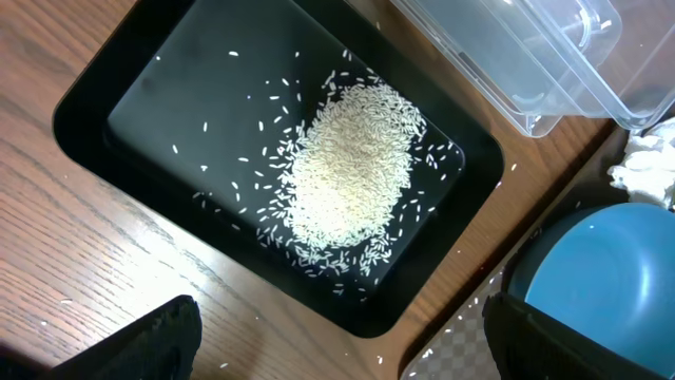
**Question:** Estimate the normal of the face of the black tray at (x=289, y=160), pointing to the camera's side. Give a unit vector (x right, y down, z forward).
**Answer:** (0.20, 0.13, -0.97)

